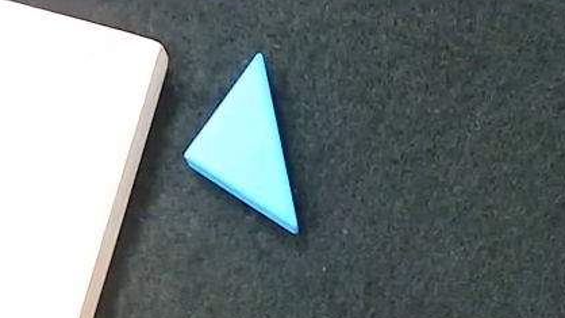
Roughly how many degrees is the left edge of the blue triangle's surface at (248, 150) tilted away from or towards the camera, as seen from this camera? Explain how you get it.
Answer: Normal (right, down, forward): [-0.04, -0.32, -0.95]
Result: Away from the camera by 5 degrees
